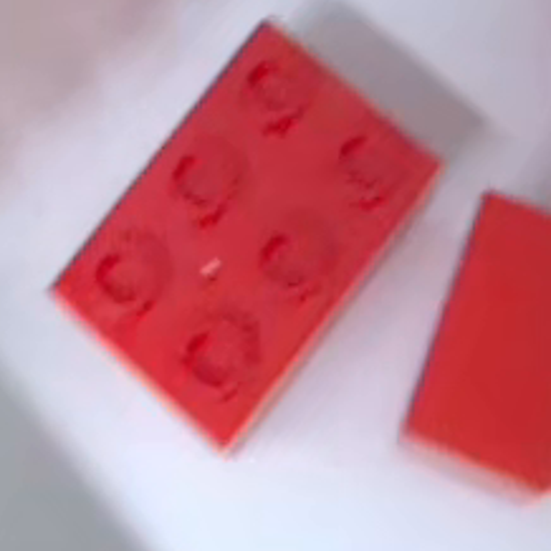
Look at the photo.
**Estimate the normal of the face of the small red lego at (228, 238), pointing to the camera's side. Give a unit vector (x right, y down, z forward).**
(-0.05, -0.16, -0.99)

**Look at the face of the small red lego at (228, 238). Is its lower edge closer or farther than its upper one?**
closer

